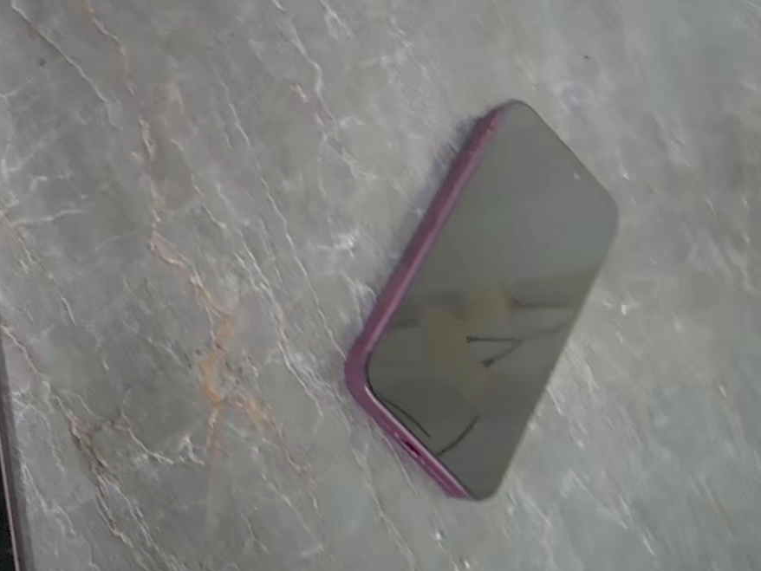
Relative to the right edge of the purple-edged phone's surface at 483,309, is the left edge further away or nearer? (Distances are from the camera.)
Nearer

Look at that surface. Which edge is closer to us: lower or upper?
Lower

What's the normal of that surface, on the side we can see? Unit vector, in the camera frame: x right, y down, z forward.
(0.74, -0.20, -0.64)

